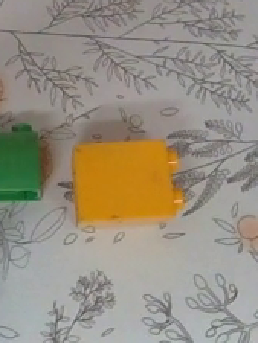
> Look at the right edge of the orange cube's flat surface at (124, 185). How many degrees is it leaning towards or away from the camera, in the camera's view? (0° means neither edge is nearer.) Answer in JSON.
{"direction": "away", "degrees": 6}
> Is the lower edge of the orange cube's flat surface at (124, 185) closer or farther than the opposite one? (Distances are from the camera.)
Closer.
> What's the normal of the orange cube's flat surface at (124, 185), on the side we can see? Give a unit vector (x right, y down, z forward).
[0.11, -0.19, -0.97]
